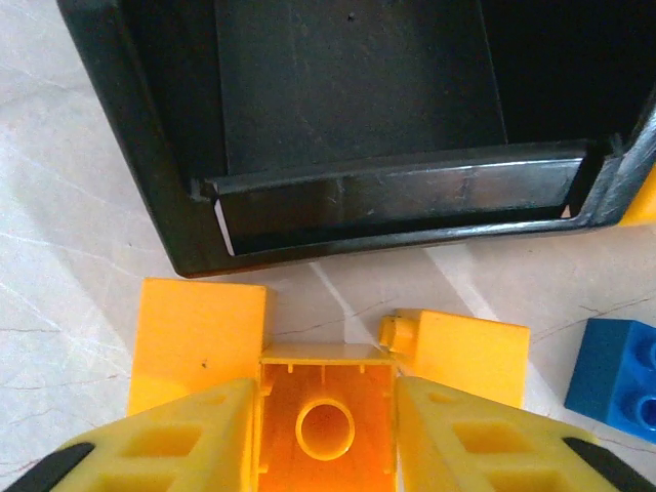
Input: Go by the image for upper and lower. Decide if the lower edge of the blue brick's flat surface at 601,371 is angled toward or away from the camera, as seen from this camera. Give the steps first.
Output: Normal (right, down, forward): x=-0.94, y=-0.33, z=-0.03
Result: Toward the camera.
